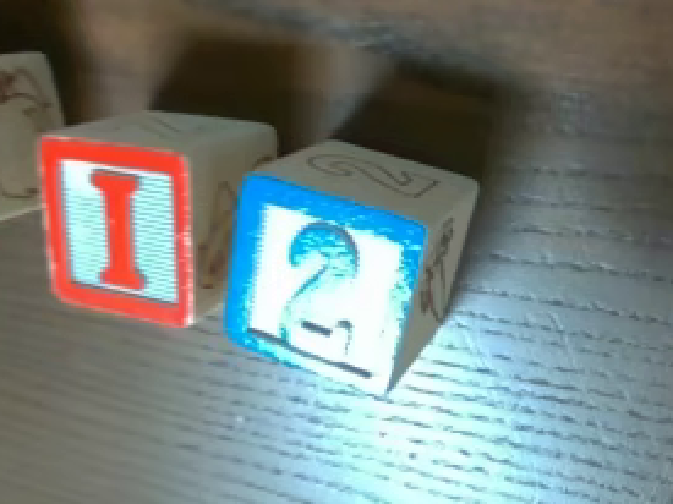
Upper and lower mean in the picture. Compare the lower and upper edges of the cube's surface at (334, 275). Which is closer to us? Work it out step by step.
Normal (right, down, forward): (-0.38, 0.28, -0.88)
Result: The upper edge.
